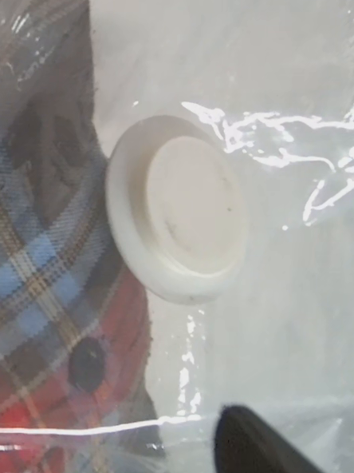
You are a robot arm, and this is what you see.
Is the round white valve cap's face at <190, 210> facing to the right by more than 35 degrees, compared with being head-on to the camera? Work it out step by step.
Normal (right, down, forward): [0.78, 0.05, -0.62]
Result: Yes

